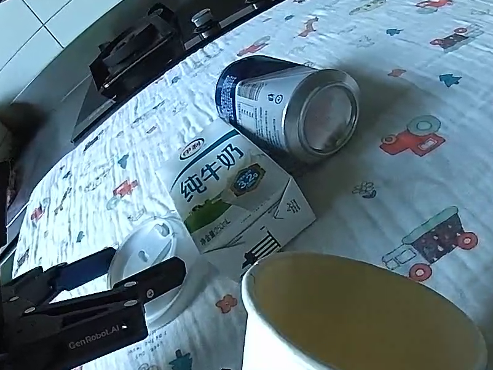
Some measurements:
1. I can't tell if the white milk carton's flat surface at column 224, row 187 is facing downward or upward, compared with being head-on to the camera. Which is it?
up
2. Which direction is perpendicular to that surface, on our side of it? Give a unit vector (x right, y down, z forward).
x=-0.51, y=-0.62, z=-0.60
